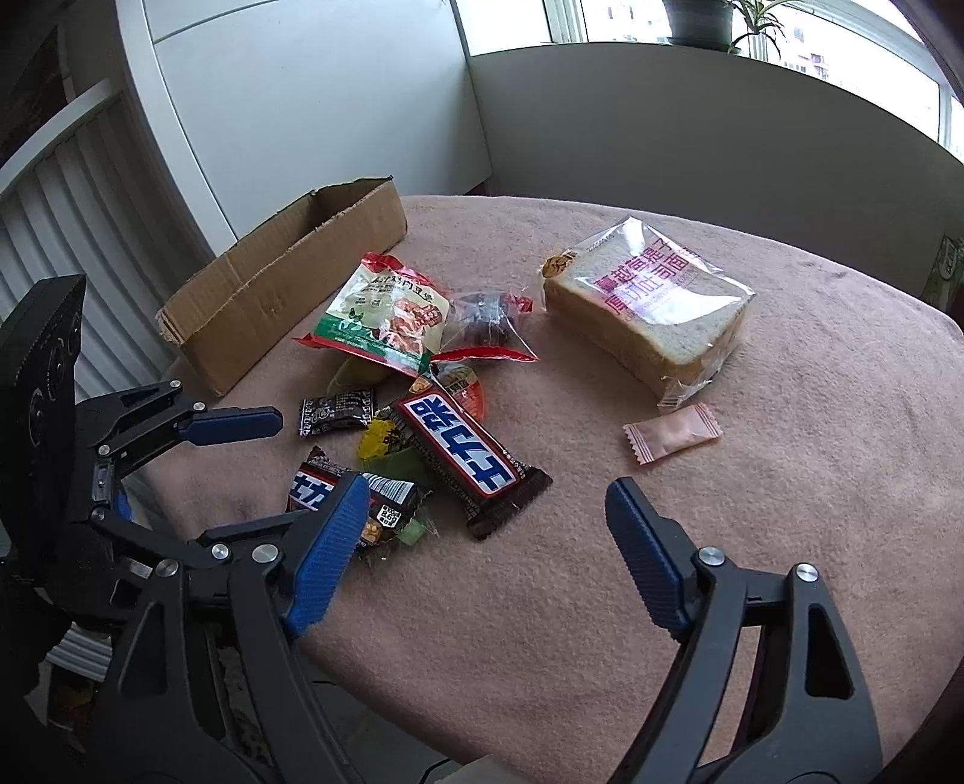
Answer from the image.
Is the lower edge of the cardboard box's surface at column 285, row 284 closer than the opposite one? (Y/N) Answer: N
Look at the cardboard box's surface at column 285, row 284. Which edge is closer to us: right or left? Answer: left
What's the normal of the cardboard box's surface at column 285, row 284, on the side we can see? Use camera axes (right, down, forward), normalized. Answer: x=0.83, y=0.41, z=-0.39
